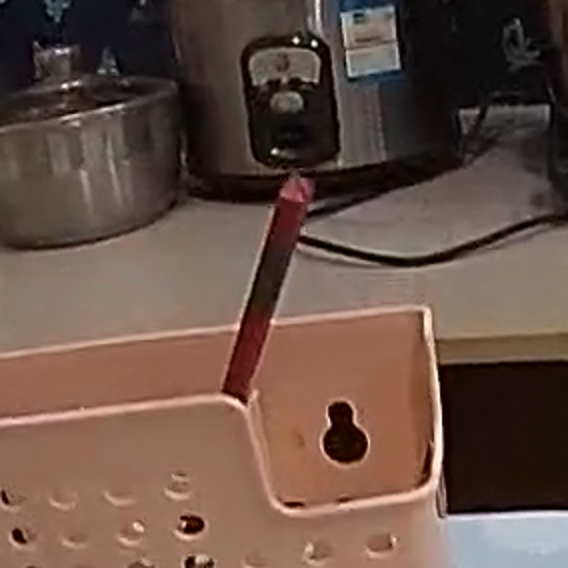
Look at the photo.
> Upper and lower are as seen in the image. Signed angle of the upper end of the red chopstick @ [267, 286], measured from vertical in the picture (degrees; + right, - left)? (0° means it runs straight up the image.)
17
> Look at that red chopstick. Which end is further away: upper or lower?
The lower end.
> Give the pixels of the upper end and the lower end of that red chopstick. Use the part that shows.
[301, 174] and [233, 399]
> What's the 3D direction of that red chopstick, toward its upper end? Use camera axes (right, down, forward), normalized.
x=0.24, y=-0.78, z=-0.58
